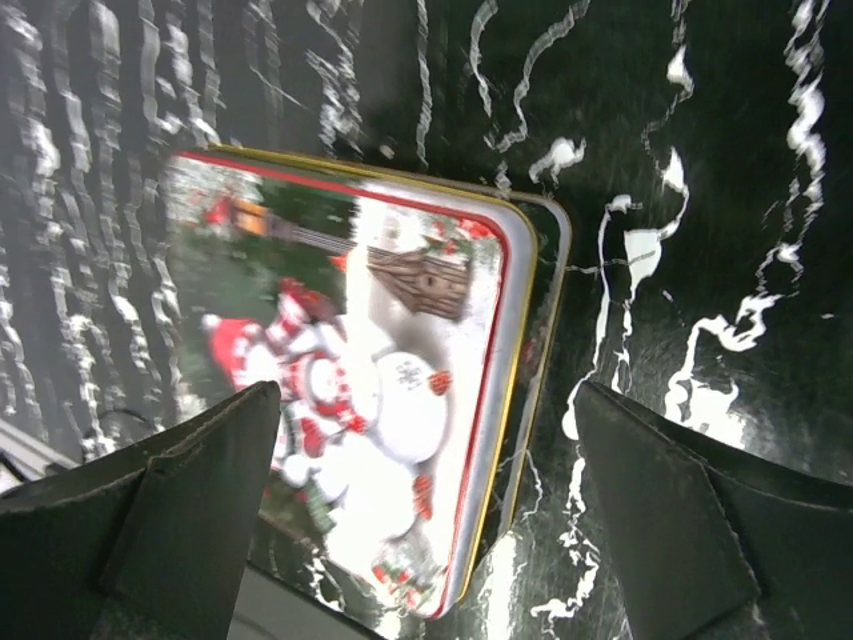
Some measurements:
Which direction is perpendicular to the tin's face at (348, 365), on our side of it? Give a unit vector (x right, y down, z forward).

(-0.52, 0.23, -0.83)

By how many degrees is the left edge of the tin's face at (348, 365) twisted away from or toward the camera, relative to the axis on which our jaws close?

30° away.

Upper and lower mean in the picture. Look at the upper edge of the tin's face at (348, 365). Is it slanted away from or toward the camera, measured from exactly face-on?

Toward.

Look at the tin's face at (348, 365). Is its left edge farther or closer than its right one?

Farther.

